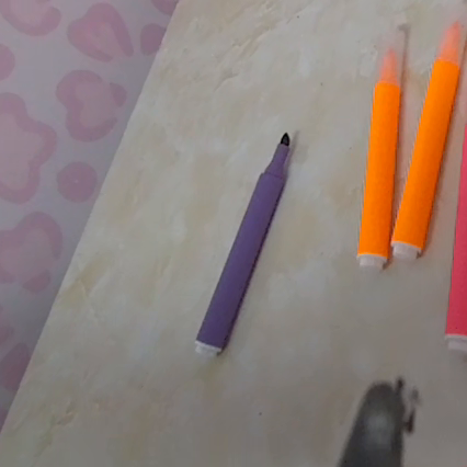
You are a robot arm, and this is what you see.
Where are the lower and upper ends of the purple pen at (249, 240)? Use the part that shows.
(206, 356) and (288, 135)
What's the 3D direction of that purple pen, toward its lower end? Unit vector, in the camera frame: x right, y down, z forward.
x=-0.35, y=0.93, z=-0.08
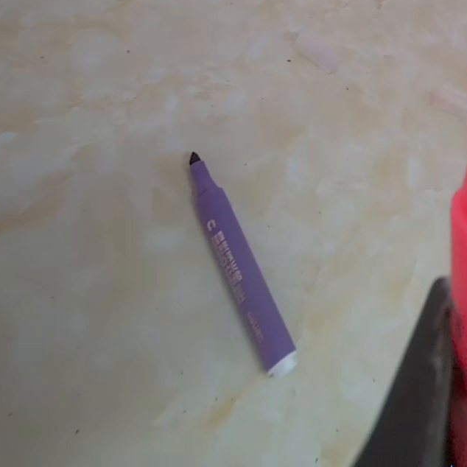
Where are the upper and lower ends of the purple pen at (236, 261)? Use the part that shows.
(189, 154) and (285, 373)
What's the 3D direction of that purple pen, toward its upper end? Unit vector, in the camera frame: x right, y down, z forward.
x=-0.44, y=-0.85, z=0.30
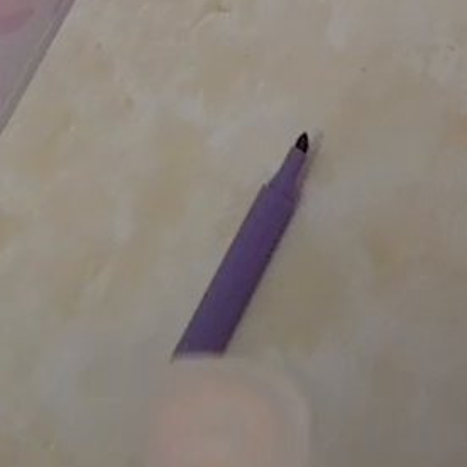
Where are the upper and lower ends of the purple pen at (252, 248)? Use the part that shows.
(311, 136) and (189, 367)
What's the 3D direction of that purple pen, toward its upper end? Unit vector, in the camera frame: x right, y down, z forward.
x=0.53, y=-0.85, z=0.08
